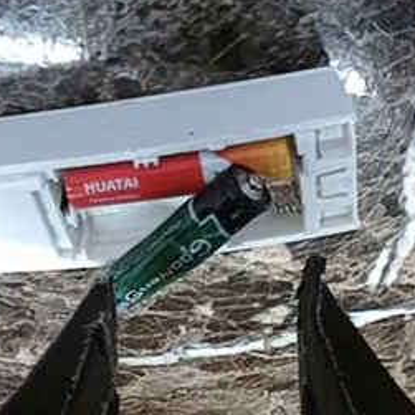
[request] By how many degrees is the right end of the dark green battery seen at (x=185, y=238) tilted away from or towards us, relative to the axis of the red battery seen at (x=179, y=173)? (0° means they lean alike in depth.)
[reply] 20 deg towards us
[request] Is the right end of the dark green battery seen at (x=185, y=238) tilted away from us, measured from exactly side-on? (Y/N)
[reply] N
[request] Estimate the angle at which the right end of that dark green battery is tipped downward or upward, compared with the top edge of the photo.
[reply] 38 deg upward
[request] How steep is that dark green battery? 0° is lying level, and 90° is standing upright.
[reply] 1 deg
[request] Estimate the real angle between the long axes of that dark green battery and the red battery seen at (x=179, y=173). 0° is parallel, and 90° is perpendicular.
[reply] 33 deg
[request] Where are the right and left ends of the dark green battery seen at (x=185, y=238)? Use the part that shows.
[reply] (x=260, y=177) and (x=108, y=297)
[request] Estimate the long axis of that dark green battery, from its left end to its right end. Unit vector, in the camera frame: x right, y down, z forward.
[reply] [0.69, -0.57, -0.44]
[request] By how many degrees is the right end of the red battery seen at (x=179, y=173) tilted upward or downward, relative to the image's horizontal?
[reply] 12 deg upward
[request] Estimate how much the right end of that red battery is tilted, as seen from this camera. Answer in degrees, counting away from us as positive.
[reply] -9
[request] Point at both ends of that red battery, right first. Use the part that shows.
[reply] (x=291, y=147) and (x=66, y=195)
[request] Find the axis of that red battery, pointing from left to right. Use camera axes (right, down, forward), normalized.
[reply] [0.97, -0.21, -0.12]
